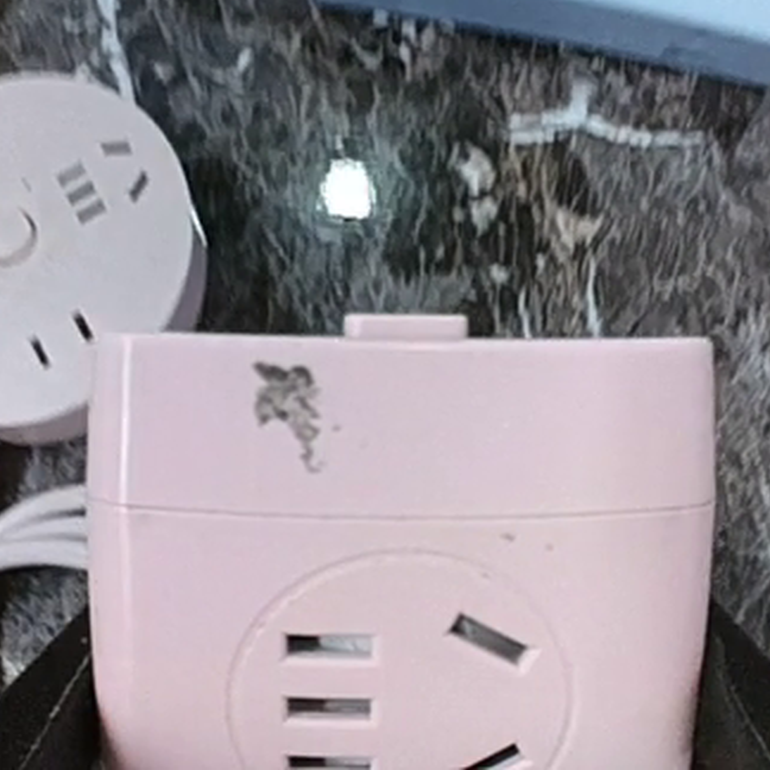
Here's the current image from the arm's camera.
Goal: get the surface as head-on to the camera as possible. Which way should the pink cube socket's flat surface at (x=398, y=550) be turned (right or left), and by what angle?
turn it 5° left
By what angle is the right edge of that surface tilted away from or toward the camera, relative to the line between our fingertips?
5° away from the camera
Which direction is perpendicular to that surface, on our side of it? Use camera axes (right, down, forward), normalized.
(0.07, 0.03, -1.00)
